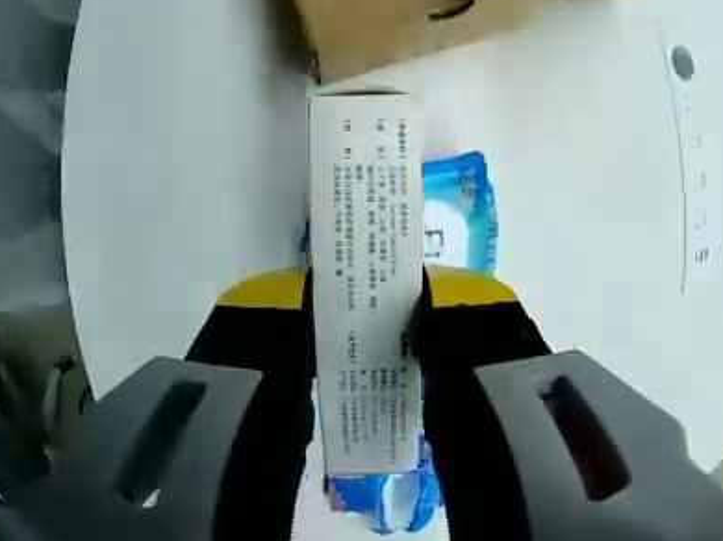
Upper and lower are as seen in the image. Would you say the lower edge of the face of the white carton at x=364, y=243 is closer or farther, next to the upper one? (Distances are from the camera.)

farther

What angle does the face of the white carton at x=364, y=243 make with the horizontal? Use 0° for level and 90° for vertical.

1 degree

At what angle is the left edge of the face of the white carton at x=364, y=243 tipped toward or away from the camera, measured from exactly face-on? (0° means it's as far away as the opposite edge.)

4 degrees toward the camera

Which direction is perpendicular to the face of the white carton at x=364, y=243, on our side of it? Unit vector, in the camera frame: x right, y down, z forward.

(0.07, 0.23, -0.97)

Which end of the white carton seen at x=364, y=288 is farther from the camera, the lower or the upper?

the lower end

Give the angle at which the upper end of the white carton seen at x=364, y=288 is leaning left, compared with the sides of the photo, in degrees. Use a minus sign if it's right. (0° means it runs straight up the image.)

1

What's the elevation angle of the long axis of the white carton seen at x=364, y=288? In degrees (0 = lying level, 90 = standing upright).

2 degrees

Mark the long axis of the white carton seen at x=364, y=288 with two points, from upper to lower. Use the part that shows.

x=361, y=95 and x=368, y=476

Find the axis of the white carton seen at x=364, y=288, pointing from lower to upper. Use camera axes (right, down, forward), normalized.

(-0.02, -0.97, -0.24)

